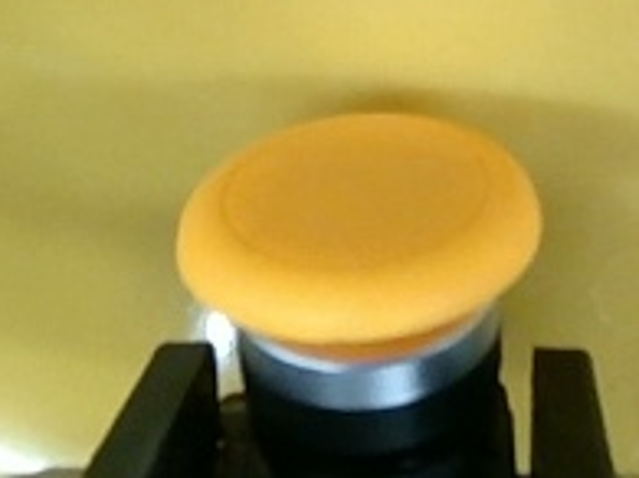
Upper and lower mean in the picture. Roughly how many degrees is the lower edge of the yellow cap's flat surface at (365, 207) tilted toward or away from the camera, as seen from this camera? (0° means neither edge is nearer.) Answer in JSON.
{"direction": "toward", "degrees": 52}
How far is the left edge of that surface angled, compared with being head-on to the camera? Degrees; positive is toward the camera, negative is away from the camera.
-8
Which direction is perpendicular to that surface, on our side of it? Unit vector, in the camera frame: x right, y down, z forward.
[-0.11, -0.77, -0.63]
